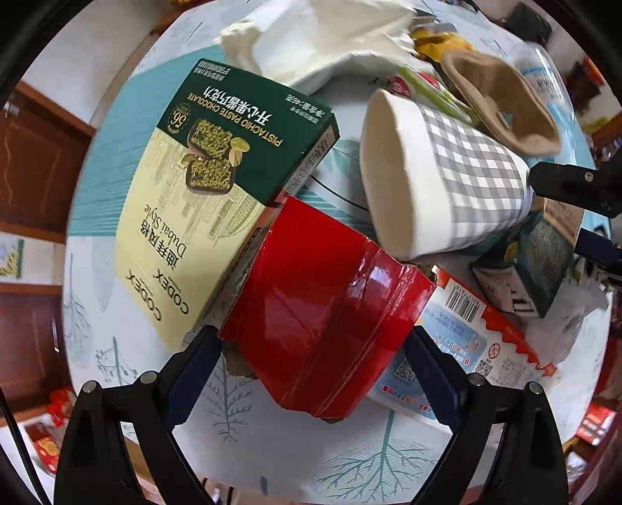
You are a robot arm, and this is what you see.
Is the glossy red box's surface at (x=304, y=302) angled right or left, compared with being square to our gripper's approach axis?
left
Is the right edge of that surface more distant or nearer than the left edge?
nearer
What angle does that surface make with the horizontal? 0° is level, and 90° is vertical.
18°
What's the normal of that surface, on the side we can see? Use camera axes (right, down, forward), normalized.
[-0.39, -0.07, -0.92]
